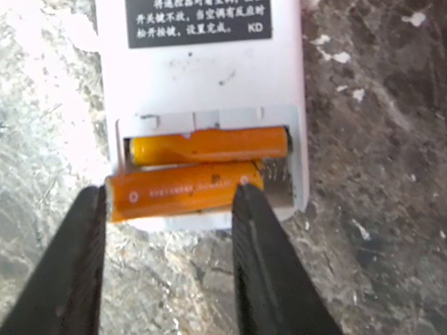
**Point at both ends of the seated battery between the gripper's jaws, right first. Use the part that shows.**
x=288, y=141 and x=129, y=153

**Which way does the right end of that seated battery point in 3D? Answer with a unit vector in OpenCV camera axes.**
x=0.99, y=-0.09, z=0.11

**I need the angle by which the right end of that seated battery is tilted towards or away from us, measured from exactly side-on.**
5 deg away from us

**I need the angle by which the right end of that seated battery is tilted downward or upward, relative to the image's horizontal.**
4 deg upward

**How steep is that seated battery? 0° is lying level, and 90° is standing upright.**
2 deg

